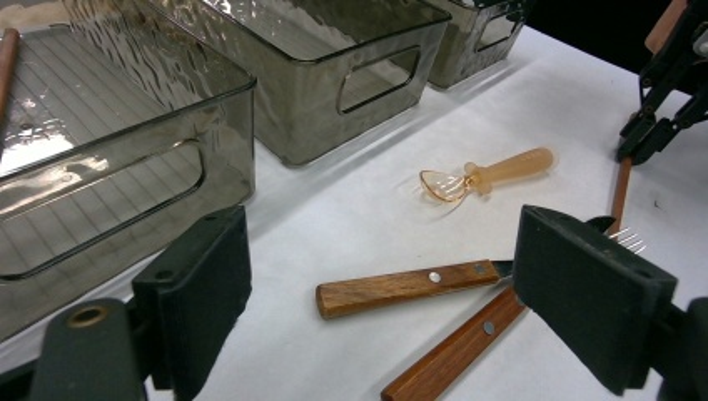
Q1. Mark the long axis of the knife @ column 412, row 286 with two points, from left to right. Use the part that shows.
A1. column 316, row 304 and column 513, row 266

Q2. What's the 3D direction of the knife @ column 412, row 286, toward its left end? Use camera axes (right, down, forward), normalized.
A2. x=-0.96, y=0.11, z=-0.27

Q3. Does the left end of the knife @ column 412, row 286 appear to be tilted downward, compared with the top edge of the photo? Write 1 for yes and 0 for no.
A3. 1

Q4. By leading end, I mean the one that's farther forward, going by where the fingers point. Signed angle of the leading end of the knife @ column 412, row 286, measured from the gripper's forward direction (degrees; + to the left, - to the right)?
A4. -73

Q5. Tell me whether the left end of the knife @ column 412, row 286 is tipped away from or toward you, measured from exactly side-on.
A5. toward

